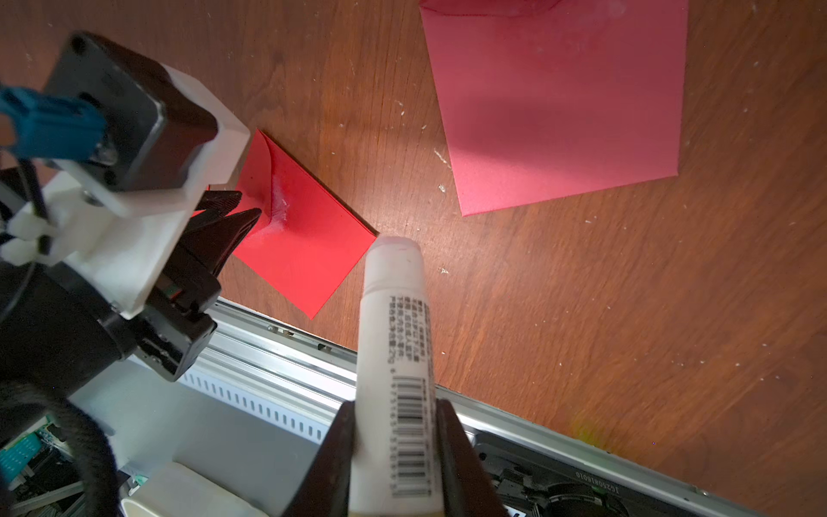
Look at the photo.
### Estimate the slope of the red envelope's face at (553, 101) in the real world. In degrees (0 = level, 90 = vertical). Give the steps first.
Normal (right, down, forward): (-0.24, 0.43, -0.87)
Up: (-0.24, 0.43, -0.87)
Result: 0 degrees

